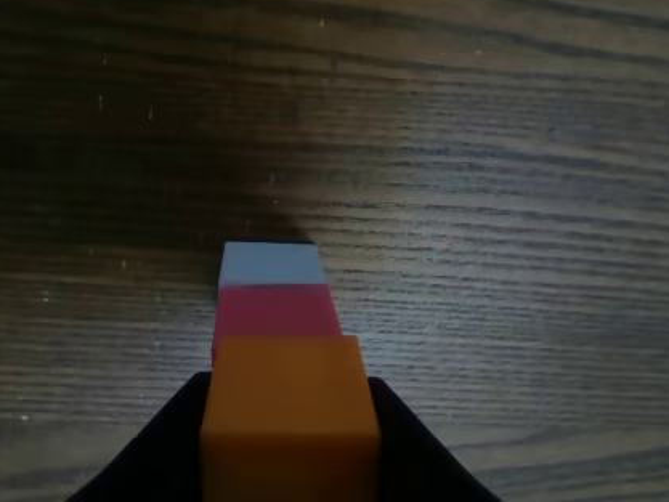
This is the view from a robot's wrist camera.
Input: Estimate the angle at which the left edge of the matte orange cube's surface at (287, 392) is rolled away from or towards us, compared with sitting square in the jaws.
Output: 0°
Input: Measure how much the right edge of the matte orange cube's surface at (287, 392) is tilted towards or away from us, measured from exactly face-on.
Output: 3° away from us
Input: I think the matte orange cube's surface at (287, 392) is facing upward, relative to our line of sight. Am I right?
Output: Yes
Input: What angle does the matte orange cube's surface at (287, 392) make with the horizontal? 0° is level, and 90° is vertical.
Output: 82°
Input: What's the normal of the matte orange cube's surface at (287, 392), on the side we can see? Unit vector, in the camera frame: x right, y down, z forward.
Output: x=0.07, y=-0.88, z=-0.46
